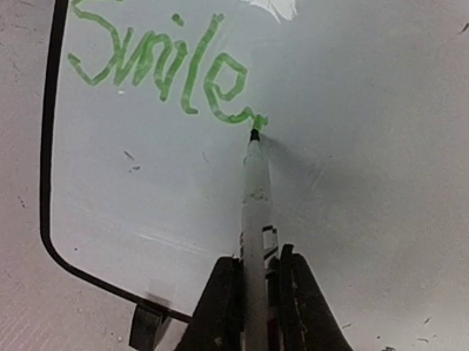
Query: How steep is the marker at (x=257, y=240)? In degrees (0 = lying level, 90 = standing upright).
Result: 26 degrees.
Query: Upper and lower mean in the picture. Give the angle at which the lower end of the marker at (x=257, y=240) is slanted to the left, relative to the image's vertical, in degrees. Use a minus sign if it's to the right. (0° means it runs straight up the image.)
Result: 0
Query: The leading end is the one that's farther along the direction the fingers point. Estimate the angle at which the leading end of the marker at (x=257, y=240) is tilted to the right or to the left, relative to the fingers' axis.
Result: 0 degrees.
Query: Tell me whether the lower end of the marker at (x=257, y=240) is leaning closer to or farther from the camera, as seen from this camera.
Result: Closer.
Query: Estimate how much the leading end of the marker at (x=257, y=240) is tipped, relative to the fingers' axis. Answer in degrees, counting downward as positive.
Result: 4
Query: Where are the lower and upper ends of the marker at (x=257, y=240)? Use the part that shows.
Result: (x=258, y=350) and (x=256, y=129)
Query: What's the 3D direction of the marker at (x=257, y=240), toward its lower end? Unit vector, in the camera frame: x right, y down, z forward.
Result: [-0.04, 0.60, -0.80]
